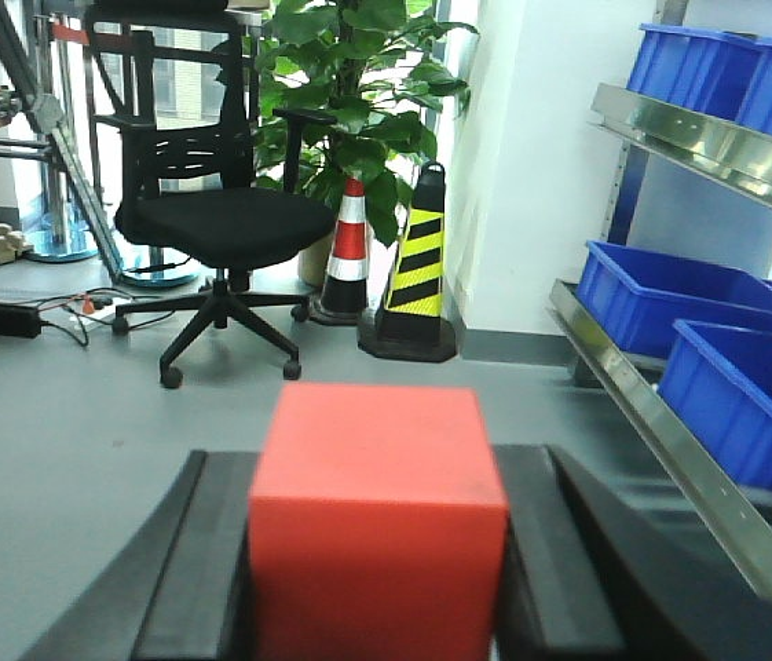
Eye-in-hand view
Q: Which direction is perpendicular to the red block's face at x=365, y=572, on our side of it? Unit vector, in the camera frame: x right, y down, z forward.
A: [0.13, 0.35, -0.93]
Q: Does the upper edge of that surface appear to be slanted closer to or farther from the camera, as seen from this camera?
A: closer
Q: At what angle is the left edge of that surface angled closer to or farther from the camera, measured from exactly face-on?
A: closer by 8°
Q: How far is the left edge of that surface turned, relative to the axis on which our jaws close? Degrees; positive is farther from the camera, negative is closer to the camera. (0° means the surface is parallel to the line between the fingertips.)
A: -5
